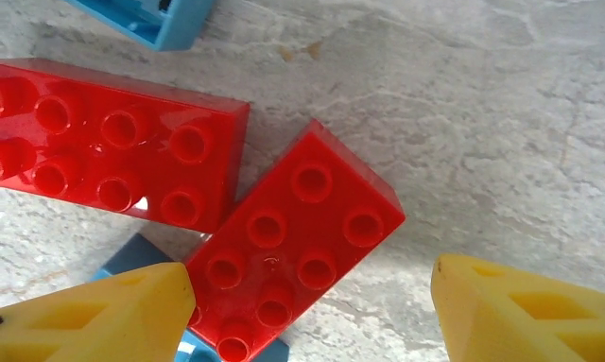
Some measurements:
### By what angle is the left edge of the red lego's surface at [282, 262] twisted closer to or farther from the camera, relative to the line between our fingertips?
4 degrees farther

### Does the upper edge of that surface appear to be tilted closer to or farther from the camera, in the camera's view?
Closer

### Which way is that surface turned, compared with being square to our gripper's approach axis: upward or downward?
Up

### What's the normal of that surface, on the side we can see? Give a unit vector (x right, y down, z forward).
(-0.07, 0.36, -0.93)

